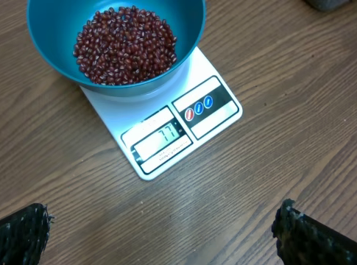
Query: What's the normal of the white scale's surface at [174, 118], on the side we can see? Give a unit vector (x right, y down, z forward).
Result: (0.15, -0.16, -0.98)
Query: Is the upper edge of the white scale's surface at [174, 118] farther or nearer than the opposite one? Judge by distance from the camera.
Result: Farther.
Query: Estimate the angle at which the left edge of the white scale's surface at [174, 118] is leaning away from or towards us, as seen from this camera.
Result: Towards us by 8°.
